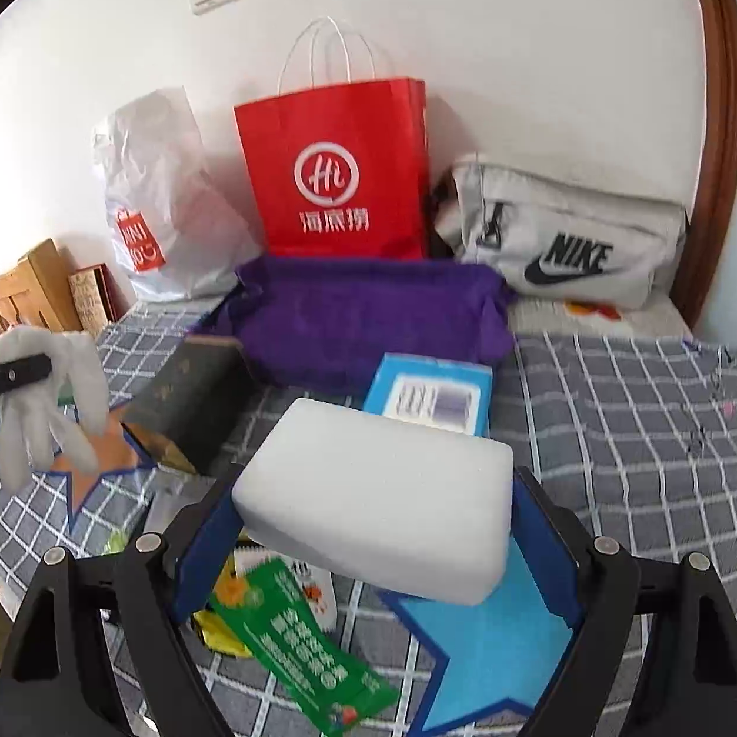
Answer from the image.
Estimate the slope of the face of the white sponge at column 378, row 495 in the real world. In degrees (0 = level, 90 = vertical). 6°
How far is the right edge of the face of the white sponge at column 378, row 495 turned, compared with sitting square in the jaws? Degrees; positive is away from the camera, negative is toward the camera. 0
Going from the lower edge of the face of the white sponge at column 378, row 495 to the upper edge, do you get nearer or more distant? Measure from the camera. more distant
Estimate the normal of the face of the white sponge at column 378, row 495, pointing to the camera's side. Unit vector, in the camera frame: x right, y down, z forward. [-0.01, -0.77, -0.63]
